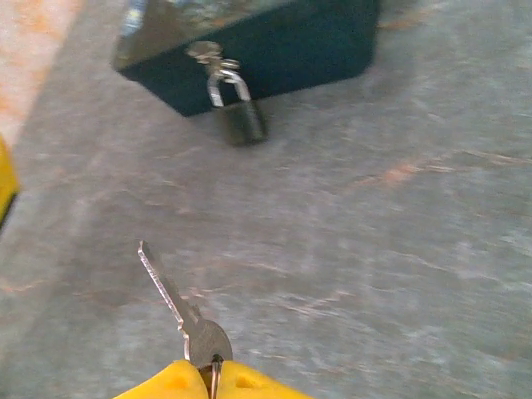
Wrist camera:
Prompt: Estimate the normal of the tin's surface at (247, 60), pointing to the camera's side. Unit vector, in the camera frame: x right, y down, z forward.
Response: x=-0.13, y=0.95, z=-0.29

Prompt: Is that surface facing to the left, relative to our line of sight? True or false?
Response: True.

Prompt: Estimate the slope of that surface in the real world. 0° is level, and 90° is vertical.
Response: 88°.

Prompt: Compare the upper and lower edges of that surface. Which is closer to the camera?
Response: The upper edge.

